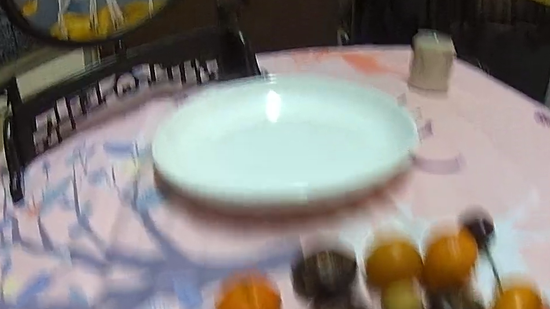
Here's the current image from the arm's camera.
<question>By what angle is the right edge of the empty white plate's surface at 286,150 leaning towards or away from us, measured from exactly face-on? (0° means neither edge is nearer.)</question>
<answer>4 degrees towards.</answer>
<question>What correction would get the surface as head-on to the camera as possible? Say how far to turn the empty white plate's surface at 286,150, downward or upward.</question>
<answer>Turn it 60 degrees down.</answer>
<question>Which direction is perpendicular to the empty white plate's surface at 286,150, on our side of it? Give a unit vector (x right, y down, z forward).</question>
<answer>x=-0.06, y=-0.86, z=-0.50</answer>
